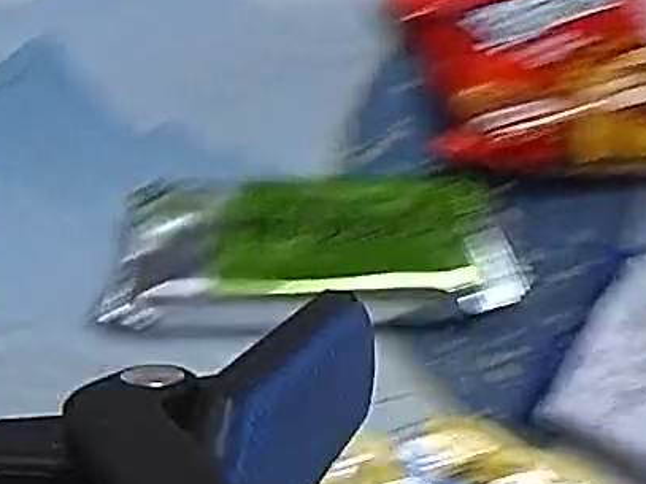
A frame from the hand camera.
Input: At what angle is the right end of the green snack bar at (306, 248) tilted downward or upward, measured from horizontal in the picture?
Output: 3 deg upward.
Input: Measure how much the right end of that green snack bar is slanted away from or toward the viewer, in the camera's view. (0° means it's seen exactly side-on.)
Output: 2 deg away from the viewer.
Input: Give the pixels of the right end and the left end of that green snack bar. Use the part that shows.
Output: (523, 234) and (90, 257)
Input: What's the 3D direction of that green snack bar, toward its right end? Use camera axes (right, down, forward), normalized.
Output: (1.00, -0.06, 0.05)
